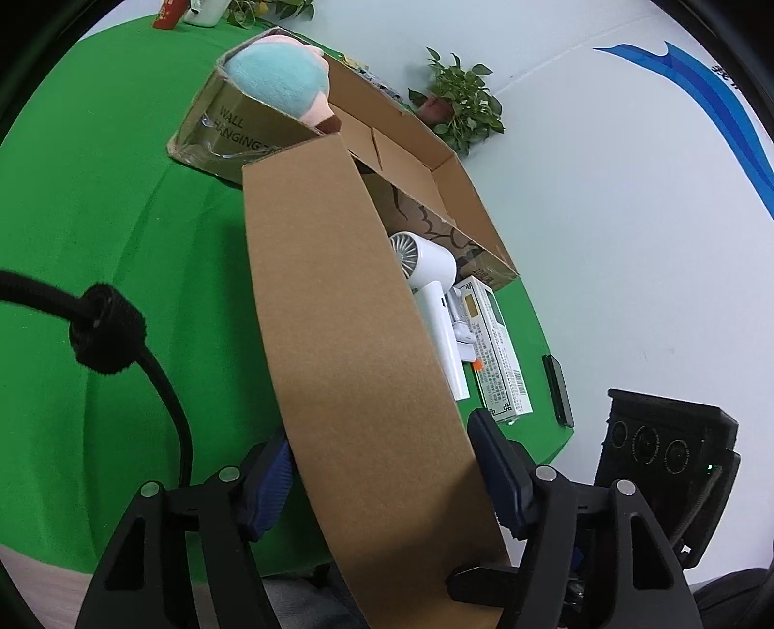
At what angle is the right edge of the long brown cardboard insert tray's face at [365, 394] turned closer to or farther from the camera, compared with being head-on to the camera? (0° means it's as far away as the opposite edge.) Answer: 5 degrees closer to the camera
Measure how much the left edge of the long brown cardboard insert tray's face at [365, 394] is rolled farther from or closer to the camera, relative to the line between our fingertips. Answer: 2 degrees farther from the camera
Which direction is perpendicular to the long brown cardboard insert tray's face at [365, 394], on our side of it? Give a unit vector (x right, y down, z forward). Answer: (-0.02, -0.33, -0.94)
